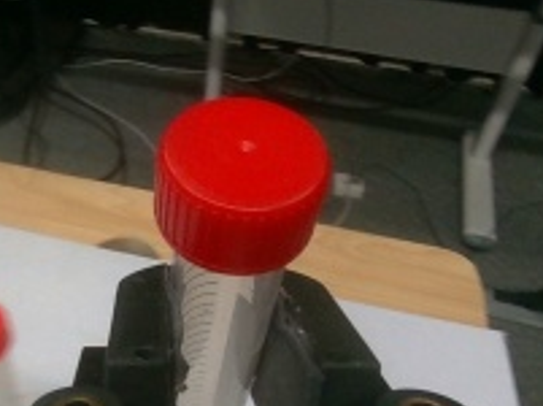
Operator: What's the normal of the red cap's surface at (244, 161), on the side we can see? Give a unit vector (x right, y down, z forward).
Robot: [0.15, -0.68, -0.72]
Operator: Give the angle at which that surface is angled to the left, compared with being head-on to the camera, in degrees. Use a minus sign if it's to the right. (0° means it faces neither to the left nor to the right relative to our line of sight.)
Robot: -10
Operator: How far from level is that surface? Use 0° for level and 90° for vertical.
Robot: 10 degrees
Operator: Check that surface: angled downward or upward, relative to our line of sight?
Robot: Up
